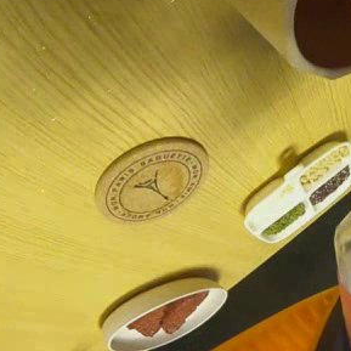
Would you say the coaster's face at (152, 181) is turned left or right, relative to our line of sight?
Right
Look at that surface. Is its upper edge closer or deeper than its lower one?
Closer
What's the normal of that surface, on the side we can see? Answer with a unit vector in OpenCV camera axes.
(0.52, 0.66, -0.55)
